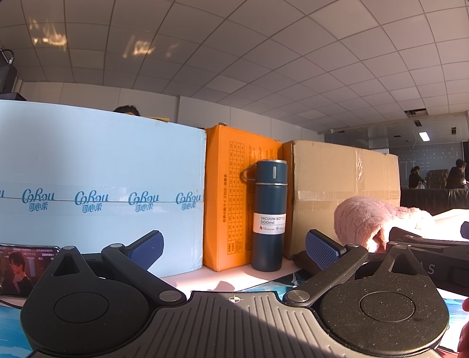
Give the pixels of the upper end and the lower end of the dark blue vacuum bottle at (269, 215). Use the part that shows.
(272, 159) and (265, 271)

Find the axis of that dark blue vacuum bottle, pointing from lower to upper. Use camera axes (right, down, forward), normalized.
x=0.05, y=-1.00, z=0.04

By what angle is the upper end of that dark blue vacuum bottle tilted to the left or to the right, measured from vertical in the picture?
To the right by 4 deg.

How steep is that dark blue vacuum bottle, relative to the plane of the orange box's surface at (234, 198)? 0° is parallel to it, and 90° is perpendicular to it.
2 deg.

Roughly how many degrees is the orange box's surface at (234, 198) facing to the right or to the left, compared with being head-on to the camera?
To the right by 40 deg.

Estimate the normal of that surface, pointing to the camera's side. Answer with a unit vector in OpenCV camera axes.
x=0.64, y=-0.04, z=-0.77

